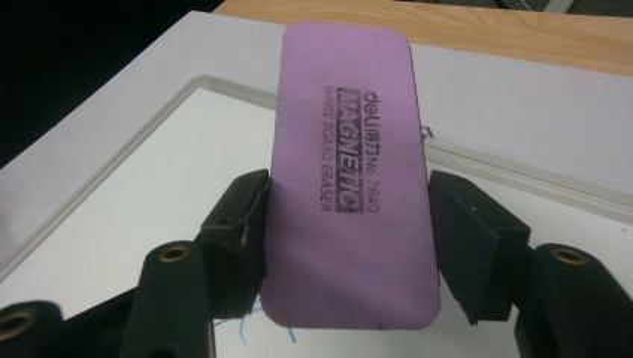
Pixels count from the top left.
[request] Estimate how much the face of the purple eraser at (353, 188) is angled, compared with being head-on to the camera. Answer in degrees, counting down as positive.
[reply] -17
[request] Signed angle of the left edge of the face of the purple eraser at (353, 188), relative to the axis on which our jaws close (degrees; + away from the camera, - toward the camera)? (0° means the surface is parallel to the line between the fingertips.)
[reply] 0
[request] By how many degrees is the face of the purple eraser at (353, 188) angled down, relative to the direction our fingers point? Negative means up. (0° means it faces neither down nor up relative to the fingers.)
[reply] -37
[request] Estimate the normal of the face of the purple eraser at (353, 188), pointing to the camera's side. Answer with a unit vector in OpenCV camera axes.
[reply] [0.01, -0.32, -0.95]
